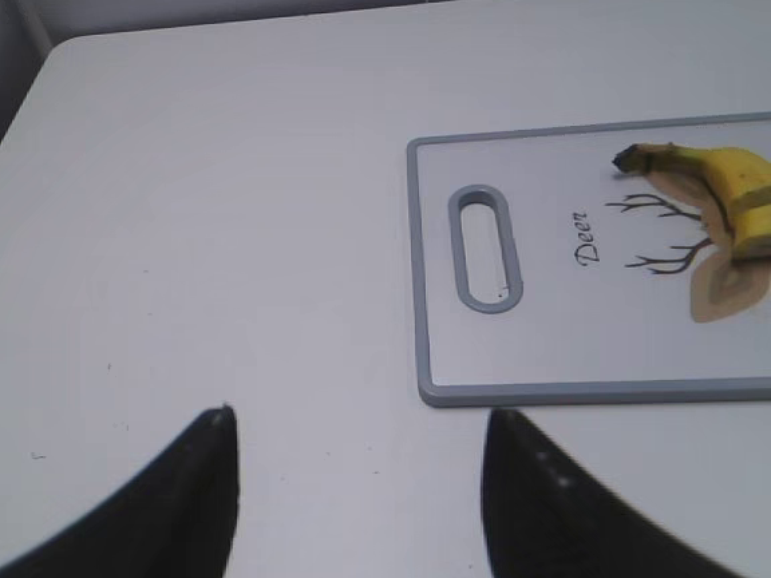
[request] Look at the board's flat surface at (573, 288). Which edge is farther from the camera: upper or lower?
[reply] upper
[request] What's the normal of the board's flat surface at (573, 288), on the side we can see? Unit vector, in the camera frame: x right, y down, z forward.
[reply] (-0.06, -0.63, -0.78)
